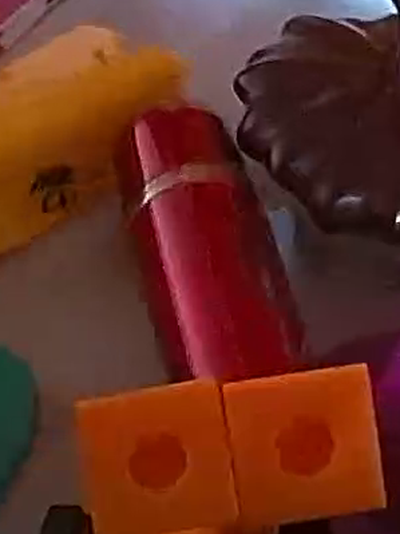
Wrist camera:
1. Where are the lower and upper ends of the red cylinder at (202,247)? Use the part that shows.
(245,387) and (158,108)
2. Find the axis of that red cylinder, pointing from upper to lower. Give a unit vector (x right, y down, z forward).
[0.25, 0.82, -0.52]
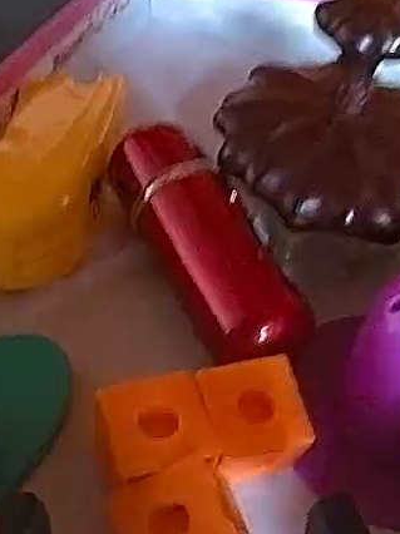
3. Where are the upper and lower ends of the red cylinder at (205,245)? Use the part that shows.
(128,131) and (280,360)
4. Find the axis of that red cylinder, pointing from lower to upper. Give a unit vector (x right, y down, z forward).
[-0.47, -0.73, 0.49]
